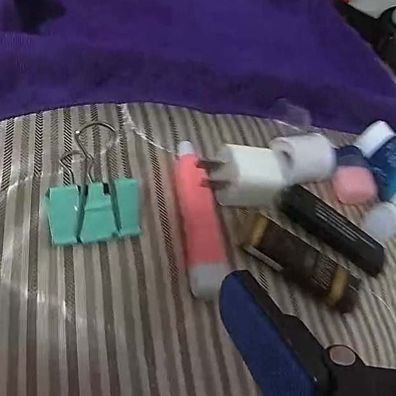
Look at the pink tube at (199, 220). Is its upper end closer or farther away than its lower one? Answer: farther away
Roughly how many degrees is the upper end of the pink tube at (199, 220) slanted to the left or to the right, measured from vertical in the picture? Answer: to the left by 13°
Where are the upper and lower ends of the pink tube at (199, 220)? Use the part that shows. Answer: (180, 142) and (215, 298)
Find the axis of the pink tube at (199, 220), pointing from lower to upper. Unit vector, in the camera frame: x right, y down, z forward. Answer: [-0.21, -0.83, 0.52]
